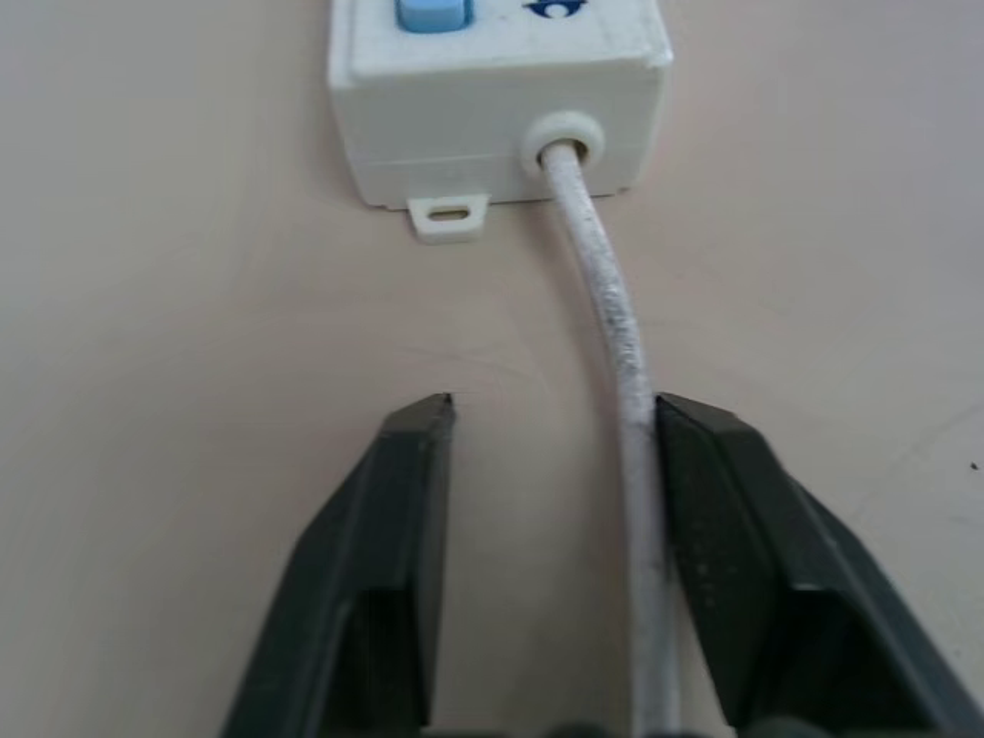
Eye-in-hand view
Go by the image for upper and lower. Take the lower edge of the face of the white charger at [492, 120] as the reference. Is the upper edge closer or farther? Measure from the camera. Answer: Closer
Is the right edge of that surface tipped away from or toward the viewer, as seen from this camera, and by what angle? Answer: 3° away
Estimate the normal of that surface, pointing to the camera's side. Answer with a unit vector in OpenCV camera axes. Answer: x=0.04, y=0.86, z=-0.51
